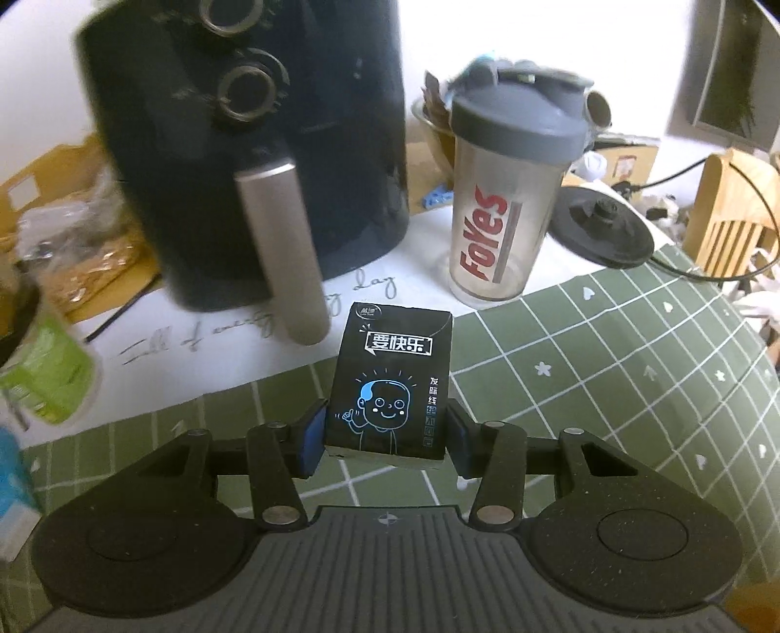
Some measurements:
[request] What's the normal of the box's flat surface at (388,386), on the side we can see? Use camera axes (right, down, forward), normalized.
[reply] x=0.00, y=-0.58, z=-0.82
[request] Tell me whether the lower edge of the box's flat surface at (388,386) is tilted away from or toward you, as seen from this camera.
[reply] Toward.
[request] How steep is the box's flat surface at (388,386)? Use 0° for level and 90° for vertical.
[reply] 3°.
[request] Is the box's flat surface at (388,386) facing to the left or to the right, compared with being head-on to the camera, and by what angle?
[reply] 0°.
